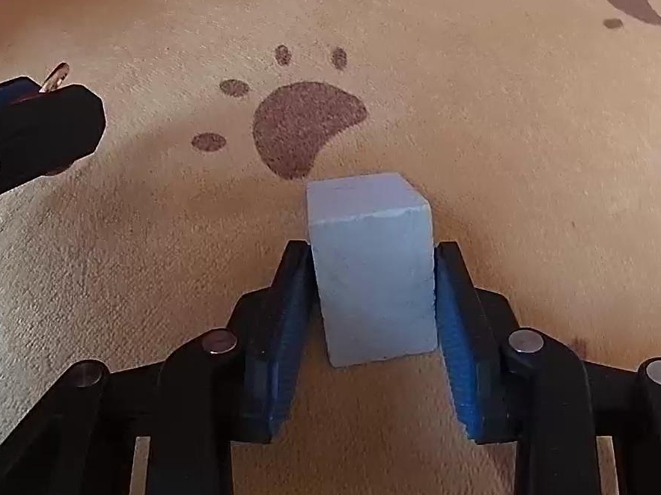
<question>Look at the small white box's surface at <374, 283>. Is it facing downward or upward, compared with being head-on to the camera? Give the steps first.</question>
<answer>Normal (right, down, forward): (0.02, 0.29, -0.96)
Result: Down.</answer>
